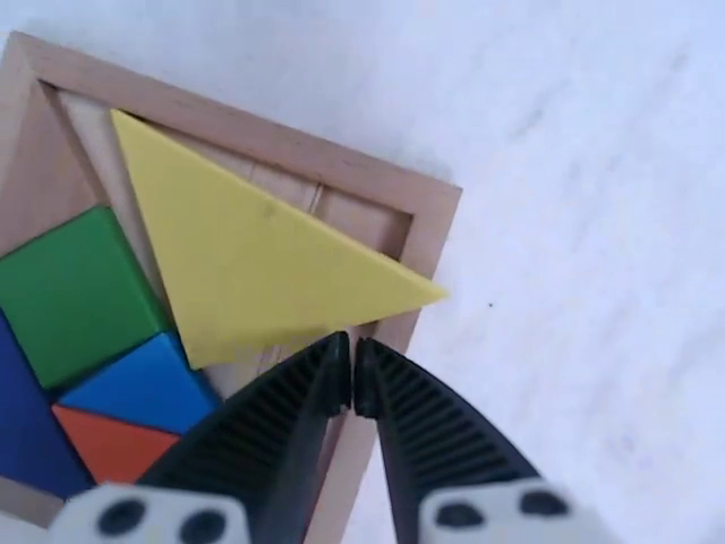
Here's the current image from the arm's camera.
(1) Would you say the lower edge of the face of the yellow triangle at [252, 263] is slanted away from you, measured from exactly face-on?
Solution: yes
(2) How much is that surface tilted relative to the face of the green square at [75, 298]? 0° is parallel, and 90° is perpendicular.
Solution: 7°
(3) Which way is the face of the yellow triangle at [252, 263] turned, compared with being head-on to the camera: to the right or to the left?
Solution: left
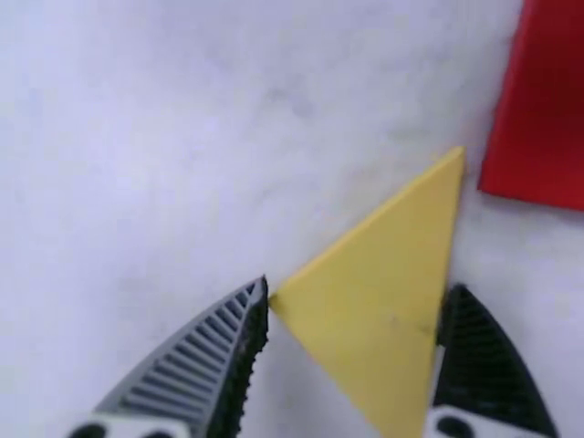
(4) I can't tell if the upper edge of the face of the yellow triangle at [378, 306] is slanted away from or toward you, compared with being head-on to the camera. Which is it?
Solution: toward
